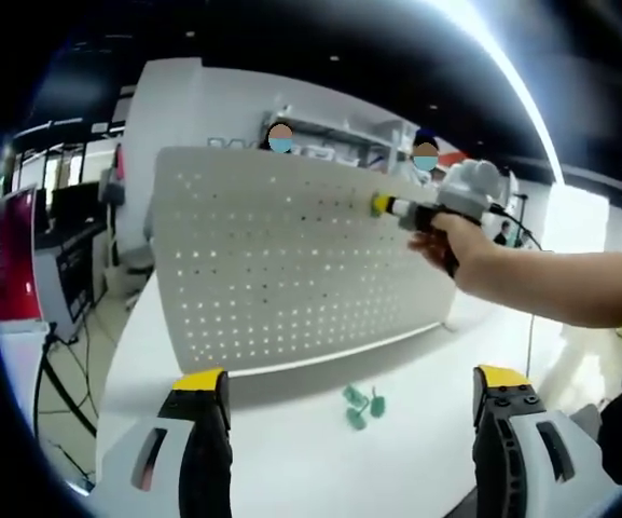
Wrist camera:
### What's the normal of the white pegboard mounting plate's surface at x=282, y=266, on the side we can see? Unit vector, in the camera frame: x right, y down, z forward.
(0.38, 0.32, -0.87)

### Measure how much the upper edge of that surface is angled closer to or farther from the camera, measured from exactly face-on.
Closer by 21°.

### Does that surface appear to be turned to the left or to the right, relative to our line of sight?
Right.

